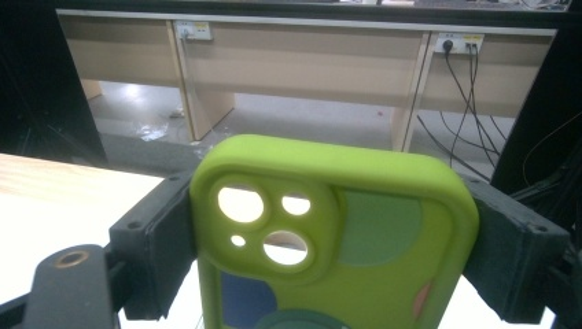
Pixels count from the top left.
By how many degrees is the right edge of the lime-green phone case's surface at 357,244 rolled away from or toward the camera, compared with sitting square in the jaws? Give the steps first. Normal (right, down, forward): x=-0.11, y=0.32, z=-0.94
Line between the fingertips: x=1.00, y=0.01, z=0.01
Result: 6 deg toward the camera
